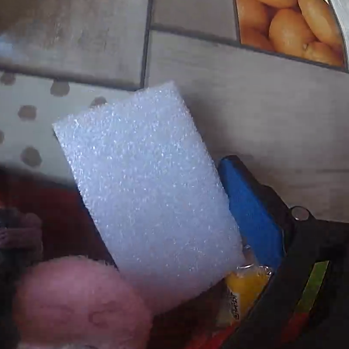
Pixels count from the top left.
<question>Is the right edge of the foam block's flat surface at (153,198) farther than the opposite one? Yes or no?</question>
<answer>yes</answer>
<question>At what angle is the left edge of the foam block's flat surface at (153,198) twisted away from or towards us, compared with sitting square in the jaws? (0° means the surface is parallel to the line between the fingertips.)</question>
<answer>0°</answer>
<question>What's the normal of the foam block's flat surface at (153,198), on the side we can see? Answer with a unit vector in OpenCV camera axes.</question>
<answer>(0.26, 0.00, -0.97)</answer>
